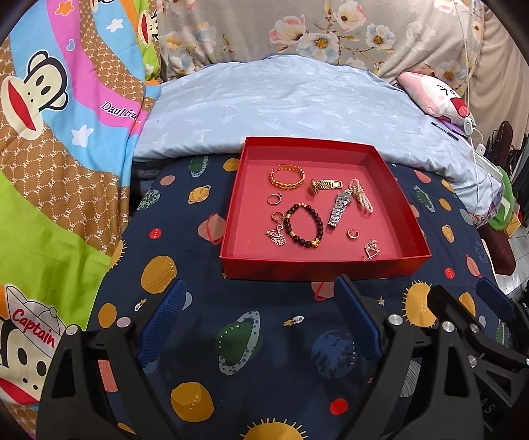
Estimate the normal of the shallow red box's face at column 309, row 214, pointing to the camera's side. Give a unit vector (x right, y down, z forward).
x=0.00, y=-0.63, z=-0.77
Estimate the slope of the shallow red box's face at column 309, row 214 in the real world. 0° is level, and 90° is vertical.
0°
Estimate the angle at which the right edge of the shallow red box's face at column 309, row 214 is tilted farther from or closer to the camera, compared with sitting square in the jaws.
Closer by 2°
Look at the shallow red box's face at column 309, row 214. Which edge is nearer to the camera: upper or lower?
Lower
